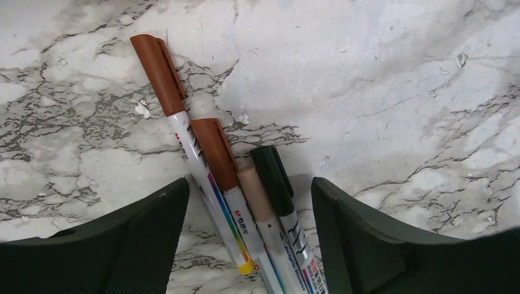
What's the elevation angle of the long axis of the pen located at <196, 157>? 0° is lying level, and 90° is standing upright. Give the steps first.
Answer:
Ends: upper <143, 33>; lower <246, 274>
Axis, lower to upper (right, down, forward): x=-0.36, y=-0.92, z=-0.13
Up: x=0.07, y=0.14, z=-0.99
Result: 2 degrees.
